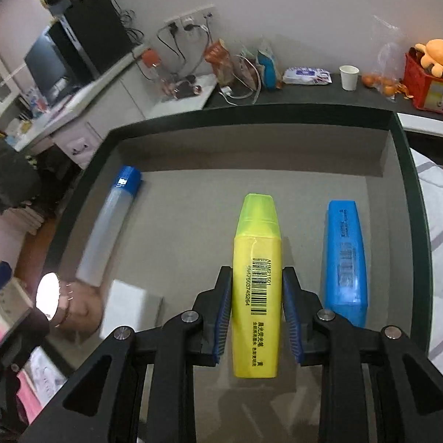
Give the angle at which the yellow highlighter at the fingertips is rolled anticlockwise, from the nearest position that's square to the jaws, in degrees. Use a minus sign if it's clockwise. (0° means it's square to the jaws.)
-3
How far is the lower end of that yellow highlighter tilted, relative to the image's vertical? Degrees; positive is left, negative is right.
2
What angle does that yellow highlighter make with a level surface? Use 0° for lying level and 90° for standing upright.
1°
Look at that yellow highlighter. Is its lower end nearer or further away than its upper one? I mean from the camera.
nearer
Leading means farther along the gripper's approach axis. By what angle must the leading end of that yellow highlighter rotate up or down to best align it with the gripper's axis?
turn it down by 46°
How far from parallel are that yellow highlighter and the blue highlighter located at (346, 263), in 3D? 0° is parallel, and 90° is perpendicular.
5°
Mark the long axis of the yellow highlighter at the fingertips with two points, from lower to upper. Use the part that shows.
(254, 379) and (261, 193)
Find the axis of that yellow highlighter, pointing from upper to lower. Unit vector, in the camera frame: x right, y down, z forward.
[-0.11, 0.88, -0.46]
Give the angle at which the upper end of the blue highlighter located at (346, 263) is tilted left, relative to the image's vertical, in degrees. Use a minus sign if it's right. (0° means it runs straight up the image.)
2
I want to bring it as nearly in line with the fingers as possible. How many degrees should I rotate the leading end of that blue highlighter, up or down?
turn it down by 44°
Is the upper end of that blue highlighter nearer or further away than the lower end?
further away
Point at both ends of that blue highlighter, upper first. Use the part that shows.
(341, 198) and (346, 328)
